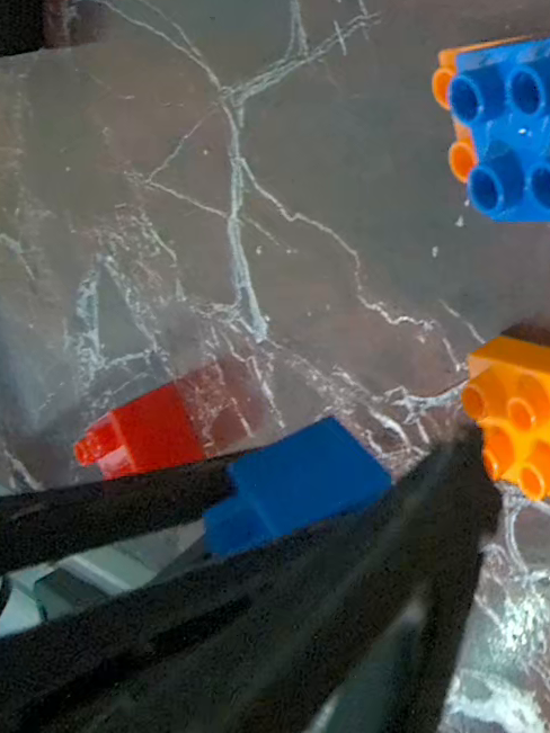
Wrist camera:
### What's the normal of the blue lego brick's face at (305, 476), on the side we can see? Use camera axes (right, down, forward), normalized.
(-0.23, -0.87, -0.45)

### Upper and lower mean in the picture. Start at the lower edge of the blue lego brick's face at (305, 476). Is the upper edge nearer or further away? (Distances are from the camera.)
further away

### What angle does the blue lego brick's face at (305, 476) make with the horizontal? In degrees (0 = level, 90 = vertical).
89°

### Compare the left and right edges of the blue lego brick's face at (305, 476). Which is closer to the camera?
right

